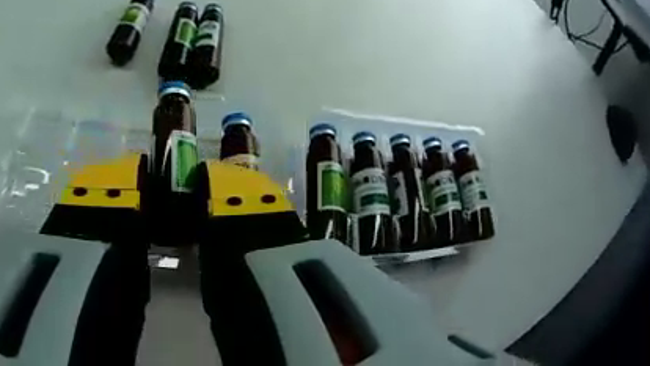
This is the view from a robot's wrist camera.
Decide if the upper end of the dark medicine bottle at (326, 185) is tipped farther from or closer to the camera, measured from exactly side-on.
farther
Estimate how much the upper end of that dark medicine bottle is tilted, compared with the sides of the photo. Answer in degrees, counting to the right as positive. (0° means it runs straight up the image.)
-3
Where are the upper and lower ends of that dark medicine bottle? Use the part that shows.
(321, 123) and (328, 247)
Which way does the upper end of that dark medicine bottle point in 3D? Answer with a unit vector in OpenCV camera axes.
[-0.09, -0.87, 0.49]
